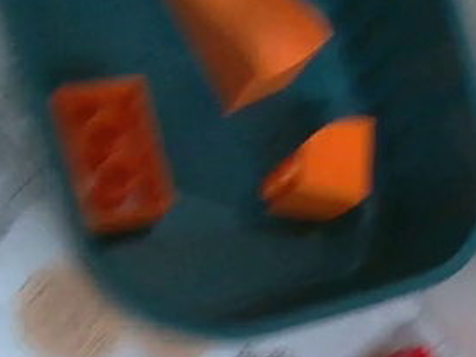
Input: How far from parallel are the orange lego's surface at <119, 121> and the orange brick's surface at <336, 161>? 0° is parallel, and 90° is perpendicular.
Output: 4°
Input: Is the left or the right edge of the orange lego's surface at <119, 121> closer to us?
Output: Left
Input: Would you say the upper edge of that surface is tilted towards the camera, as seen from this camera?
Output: No
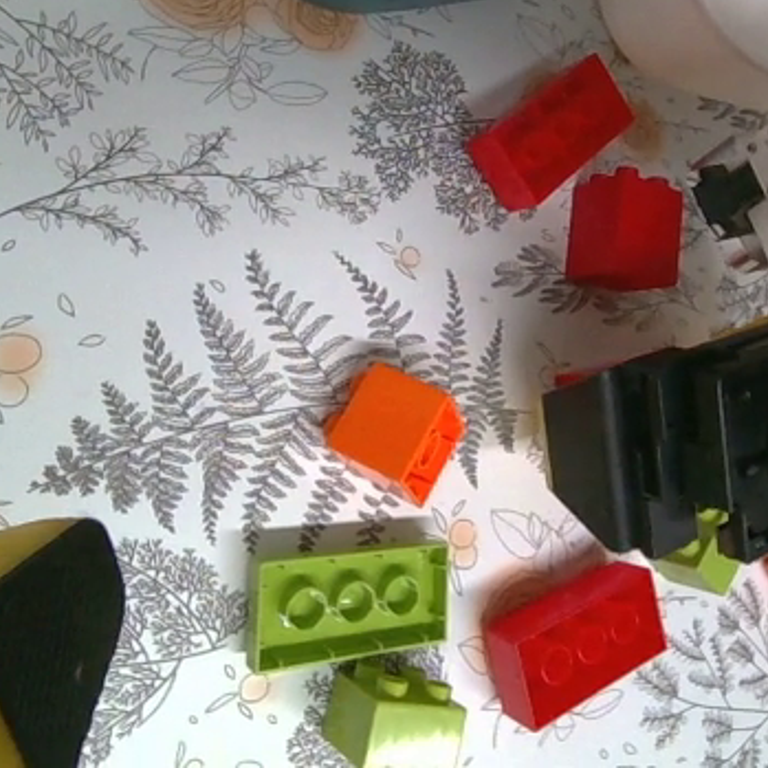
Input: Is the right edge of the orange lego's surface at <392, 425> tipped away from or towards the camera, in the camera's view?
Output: Towards
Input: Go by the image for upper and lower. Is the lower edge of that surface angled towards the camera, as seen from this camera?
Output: Yes
